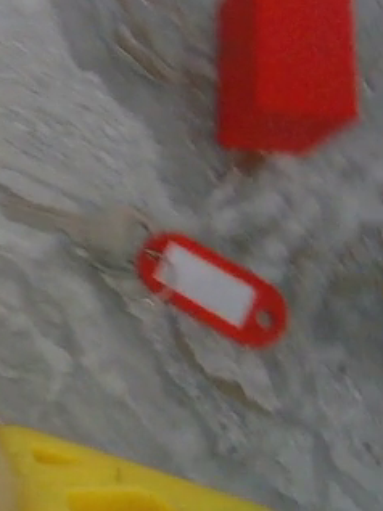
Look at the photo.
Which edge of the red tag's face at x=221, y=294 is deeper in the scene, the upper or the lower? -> Upper
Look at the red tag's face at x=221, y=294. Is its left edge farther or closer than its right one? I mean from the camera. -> Closer
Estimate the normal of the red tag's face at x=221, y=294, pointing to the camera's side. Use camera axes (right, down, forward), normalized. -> x=0.40, y=-0.24, z=-0.88
